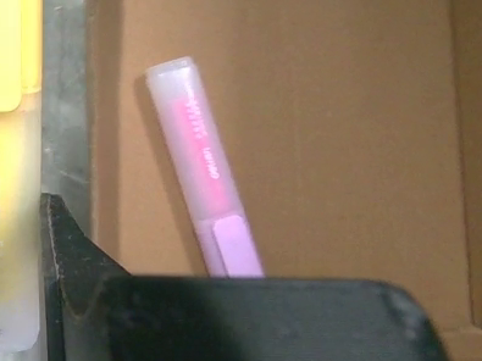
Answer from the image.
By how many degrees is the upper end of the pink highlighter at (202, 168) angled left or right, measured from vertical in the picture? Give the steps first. Ends: upper (168, 62); lower (237, 281)
Result: left by 18°
